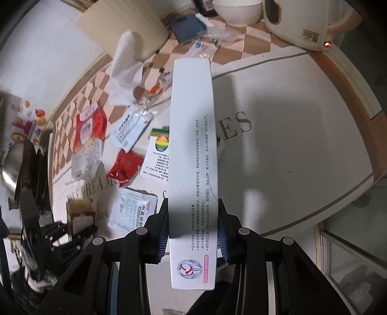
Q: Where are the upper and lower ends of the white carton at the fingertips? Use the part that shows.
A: (194, 58) and (192, 290)
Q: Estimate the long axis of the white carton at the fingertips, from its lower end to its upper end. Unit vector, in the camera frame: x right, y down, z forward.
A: (0.01, -0.97, 0.22)
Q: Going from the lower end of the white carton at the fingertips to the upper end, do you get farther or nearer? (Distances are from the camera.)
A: farther
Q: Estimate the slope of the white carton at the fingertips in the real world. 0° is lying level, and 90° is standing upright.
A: 1°
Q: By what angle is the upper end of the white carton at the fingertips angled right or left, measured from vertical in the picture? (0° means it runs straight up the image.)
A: 0°
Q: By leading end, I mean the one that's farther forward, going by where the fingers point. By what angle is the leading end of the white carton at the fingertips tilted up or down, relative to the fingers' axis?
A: up by 65°
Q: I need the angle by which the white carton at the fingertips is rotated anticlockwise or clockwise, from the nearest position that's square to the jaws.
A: 0°
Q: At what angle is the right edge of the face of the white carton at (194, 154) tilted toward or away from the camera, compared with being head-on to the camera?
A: toward by 3°
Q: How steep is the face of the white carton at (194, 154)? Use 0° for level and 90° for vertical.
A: 17°
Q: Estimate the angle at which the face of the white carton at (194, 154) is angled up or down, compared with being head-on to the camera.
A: up by 13°
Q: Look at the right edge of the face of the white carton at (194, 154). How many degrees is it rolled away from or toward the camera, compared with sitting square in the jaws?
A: toward by 3°
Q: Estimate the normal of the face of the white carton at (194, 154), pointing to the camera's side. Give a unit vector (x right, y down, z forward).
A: (-0.05, -0.21, -0.98)
